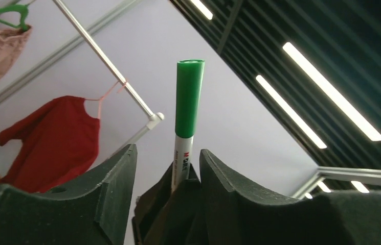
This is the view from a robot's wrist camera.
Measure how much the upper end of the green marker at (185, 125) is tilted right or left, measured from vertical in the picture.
6° right

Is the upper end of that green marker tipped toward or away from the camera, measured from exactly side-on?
toward

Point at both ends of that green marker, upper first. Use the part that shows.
(191, 59) and (178, 192)

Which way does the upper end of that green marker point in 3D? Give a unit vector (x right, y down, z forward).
x=0.09, y=-0.80, z=-0.59

